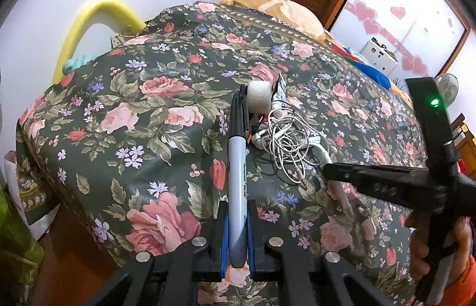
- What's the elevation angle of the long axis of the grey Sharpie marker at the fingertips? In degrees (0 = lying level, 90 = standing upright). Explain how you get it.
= Ends: upper [239, 85]; lower [236, 267]
Axis, lower to upper (right, down, forward): (0.01, -0.87, 0.49)
Up: (0.29, -0.51, -0.81)
Result: 3 degrees
